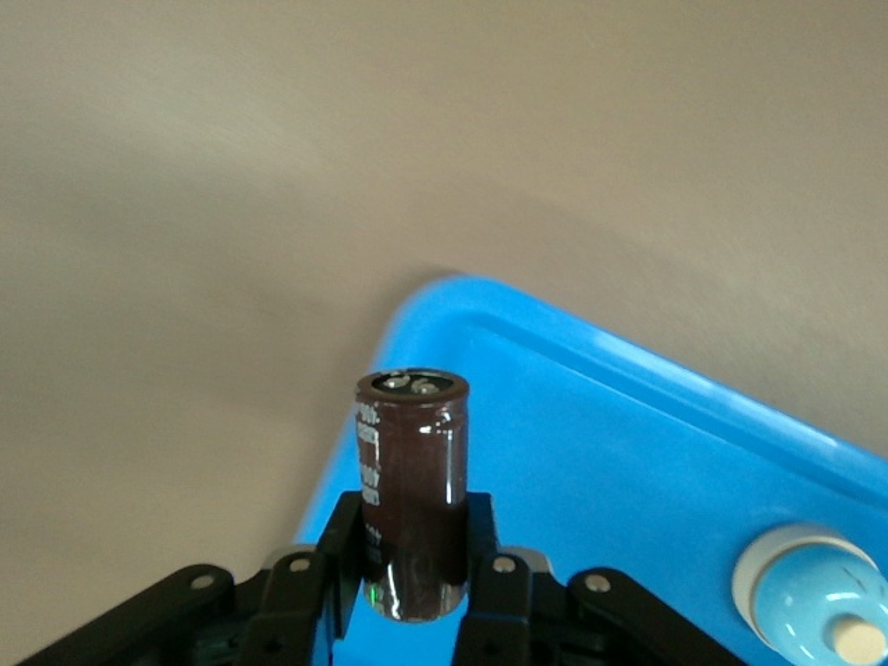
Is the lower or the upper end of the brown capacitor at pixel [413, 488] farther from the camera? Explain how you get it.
Ends: upper [411, 369]; lower [416, 621]
Axis, lower to upper (right, down, forward): (-0.01, -0.99, -0.17)
Result: The lower end
